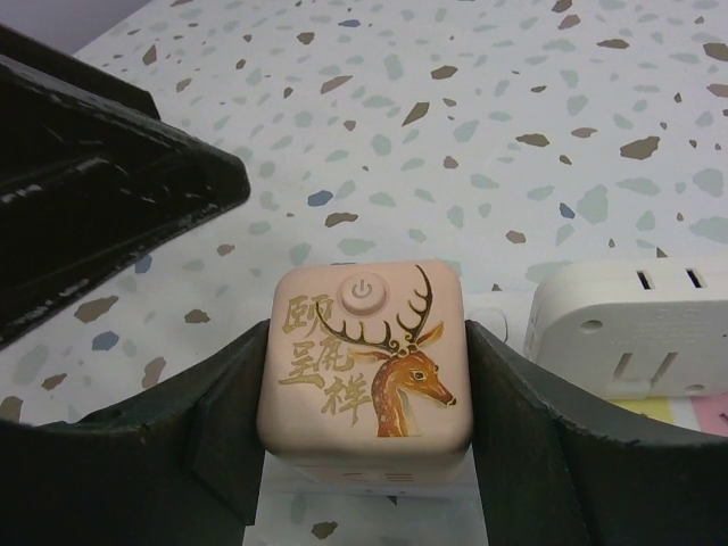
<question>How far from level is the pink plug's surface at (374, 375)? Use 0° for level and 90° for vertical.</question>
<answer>6°</answer>
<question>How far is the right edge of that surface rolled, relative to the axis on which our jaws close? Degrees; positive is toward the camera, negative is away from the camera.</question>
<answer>4</answer>
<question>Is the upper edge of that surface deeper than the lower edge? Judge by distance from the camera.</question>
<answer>yes</answer>
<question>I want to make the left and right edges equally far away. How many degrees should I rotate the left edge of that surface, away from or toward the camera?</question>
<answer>turn it 4° toward the camera</answer>
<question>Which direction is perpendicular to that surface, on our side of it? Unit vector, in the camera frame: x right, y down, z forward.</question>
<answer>(-0.08, -0.49, -0.87)</answer>
